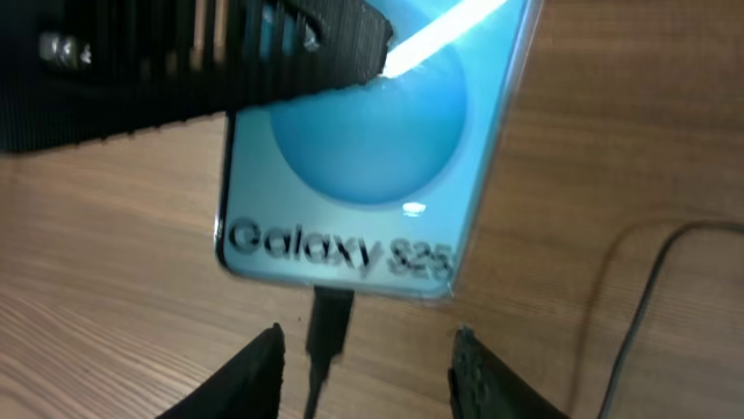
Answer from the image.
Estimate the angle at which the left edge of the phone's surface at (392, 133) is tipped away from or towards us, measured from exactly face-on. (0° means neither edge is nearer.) towards us by 6 degrees
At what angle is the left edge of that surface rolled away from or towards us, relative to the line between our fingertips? towards us by 3 degrees
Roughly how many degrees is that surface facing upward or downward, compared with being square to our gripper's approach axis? upward by 9 degrees
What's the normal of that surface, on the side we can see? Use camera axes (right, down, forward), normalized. (0.05, 0.26, -0.96)
